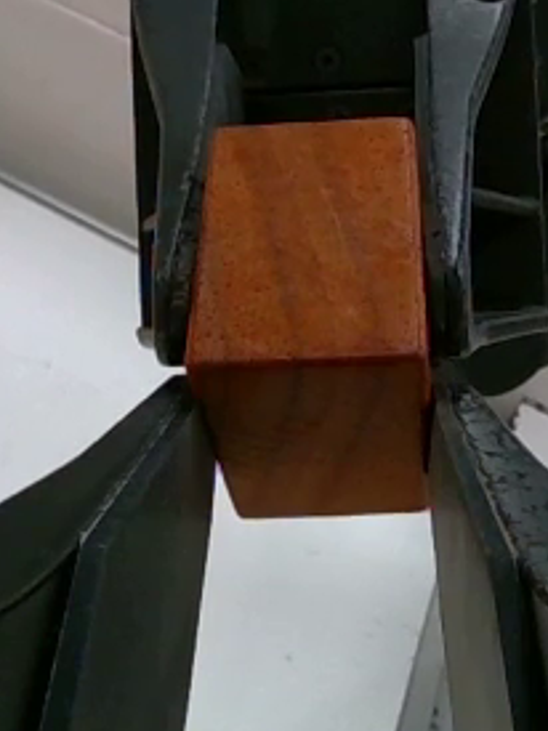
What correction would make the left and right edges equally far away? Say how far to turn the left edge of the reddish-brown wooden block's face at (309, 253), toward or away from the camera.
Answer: Turn it 7 degrees toward the camera.
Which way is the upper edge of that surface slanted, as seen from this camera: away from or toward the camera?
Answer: Away from the camera.
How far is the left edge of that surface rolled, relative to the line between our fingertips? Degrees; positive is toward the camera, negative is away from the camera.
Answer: -3
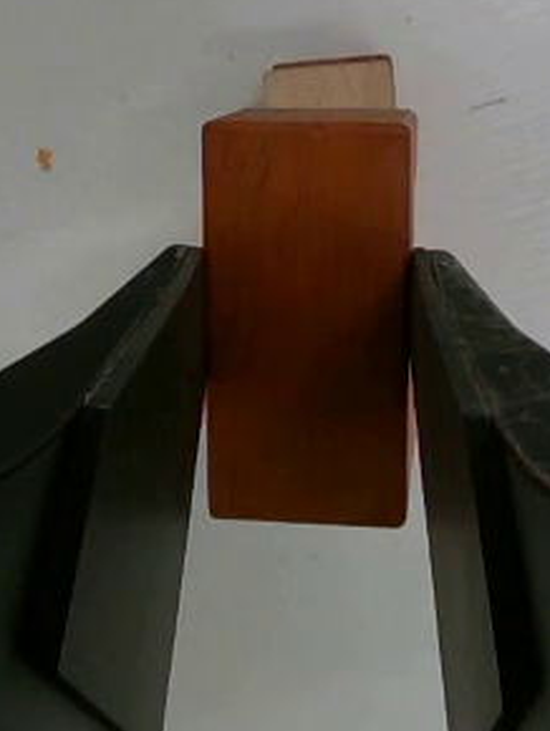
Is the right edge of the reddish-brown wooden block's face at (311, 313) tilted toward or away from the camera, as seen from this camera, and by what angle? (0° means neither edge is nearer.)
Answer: 8 degrees toward the camera.
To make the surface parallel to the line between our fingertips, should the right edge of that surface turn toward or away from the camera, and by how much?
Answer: Turn it 5 degrees away from the camera.
